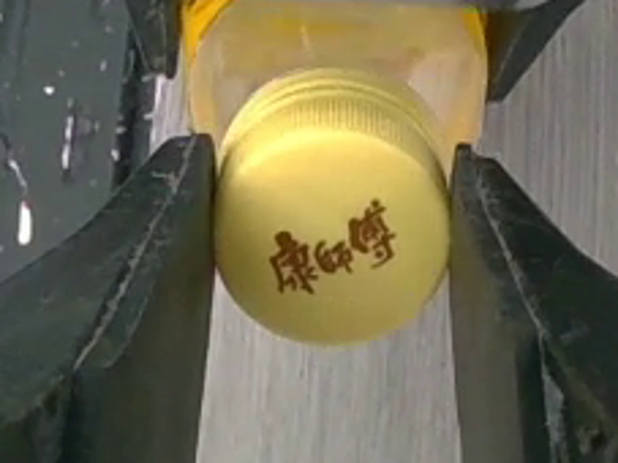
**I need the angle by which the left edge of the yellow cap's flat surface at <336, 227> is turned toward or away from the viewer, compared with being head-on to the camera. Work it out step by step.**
Normal (right, down, forward): (-0.03, 0.39, -0.92)
Result: 0°

